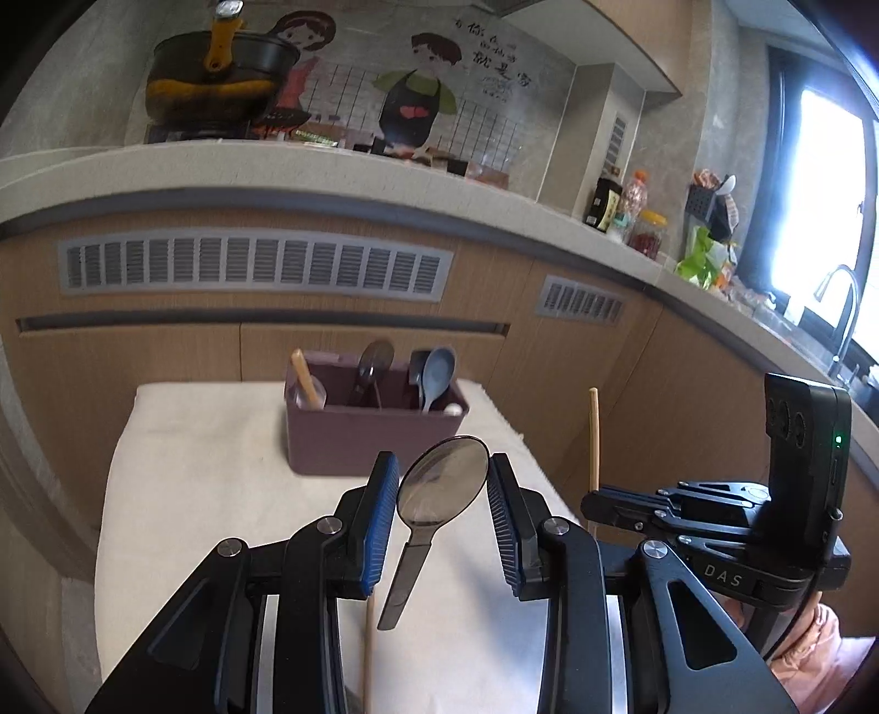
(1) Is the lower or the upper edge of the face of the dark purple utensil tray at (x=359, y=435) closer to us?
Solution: The upper edge.
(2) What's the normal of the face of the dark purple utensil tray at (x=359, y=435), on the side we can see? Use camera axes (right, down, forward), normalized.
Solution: x=0.26, y=0.55, z=-0.79
